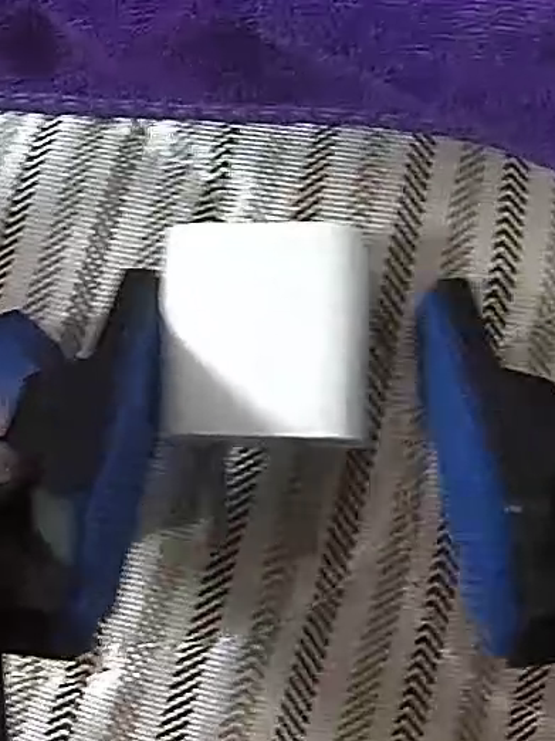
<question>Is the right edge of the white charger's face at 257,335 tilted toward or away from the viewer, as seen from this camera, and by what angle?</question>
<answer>Toward the viewer by 7 degrees.</answer>
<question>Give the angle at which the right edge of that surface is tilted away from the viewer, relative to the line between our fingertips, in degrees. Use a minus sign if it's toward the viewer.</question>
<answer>-5</answer>
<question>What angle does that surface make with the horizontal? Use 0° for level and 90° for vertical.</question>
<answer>4 degrees.</answer>
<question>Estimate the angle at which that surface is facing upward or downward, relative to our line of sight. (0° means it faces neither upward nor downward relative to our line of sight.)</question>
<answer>Upward by 9 degrees.</answer>
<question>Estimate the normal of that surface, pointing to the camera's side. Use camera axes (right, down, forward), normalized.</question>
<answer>x=-0.10, y=-0.12, z=-0.99</answer>
